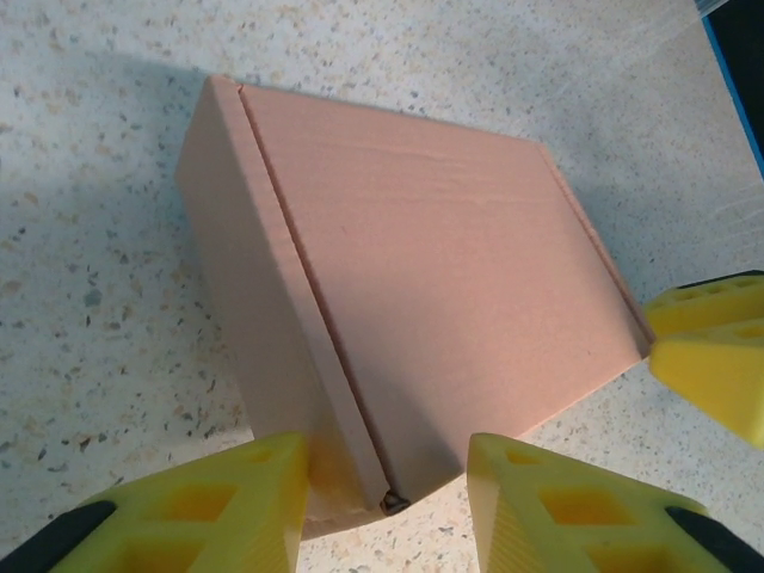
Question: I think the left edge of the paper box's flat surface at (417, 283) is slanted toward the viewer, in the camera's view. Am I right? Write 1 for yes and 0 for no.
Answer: 1

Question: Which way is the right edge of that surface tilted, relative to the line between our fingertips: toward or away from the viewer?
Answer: away from the viewer

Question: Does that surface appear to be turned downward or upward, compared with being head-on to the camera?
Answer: upward

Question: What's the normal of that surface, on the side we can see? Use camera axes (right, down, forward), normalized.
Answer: x=0.55, y=-0.44, z=-0.70

